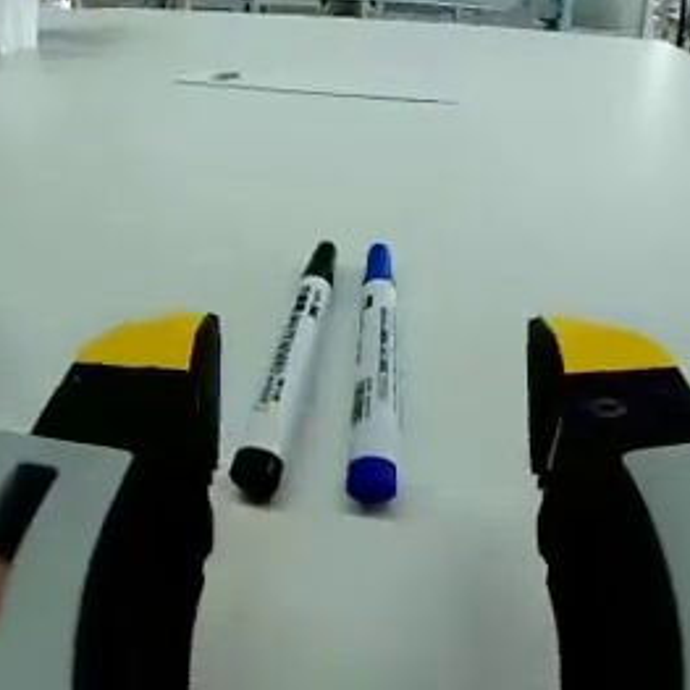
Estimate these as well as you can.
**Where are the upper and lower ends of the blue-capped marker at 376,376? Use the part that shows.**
379,245 and 372,505

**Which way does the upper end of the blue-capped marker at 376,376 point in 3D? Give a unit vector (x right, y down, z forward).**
[0.06, -0.66, 0.75]

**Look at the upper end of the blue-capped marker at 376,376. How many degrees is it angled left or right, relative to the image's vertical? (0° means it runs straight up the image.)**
right by 1 deg

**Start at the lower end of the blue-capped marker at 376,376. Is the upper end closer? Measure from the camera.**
nope

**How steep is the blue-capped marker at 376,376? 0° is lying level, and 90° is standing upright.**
0 deg

